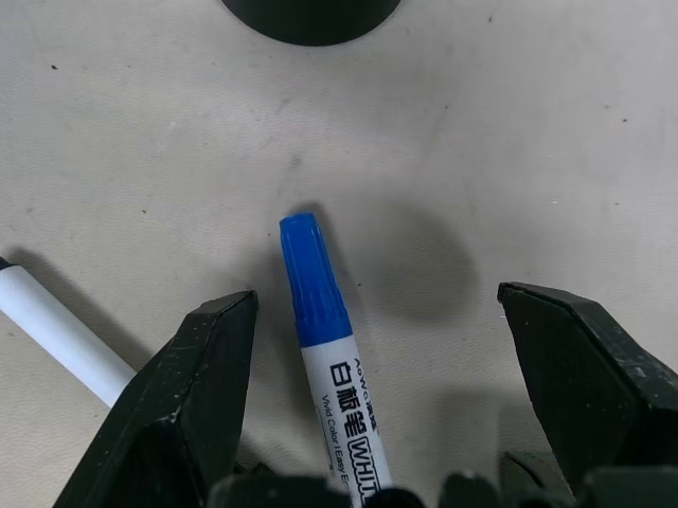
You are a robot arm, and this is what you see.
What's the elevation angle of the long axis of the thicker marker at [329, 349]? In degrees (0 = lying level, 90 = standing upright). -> 4 deg
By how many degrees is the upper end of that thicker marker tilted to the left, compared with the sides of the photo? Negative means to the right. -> 15
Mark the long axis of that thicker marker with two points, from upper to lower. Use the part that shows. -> [294, 214] and [369, 503]
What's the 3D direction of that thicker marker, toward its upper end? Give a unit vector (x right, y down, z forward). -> x=-0.26, y=-0.95, z=0.15
